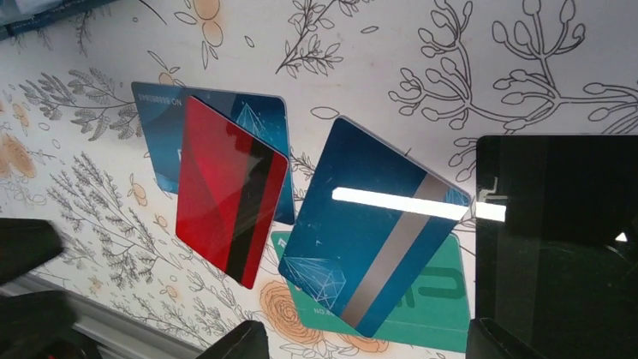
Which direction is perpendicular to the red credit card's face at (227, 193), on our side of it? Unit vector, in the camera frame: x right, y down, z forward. (-0.52, 0.35, -0.77)
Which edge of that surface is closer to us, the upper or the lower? upper
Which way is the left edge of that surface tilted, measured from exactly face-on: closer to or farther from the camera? farther
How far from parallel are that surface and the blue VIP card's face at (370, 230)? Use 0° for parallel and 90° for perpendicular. 0 degrees
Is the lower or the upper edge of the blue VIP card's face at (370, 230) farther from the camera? lower
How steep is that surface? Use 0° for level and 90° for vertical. 1 degree
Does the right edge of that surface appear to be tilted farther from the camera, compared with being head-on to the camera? no
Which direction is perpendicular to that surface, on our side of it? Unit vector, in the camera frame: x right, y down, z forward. (-0.52, 0.35, -0.78)
